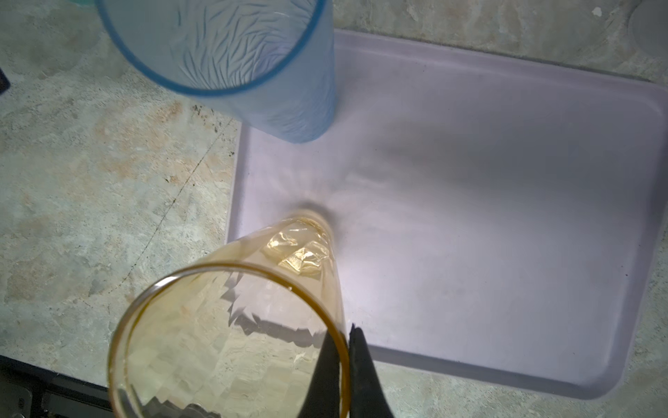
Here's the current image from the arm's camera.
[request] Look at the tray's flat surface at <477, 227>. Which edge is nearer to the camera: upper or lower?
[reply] upper
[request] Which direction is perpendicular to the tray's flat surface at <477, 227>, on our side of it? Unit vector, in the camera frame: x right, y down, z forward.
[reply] x=-0.06, y=0.09, z=-0.99
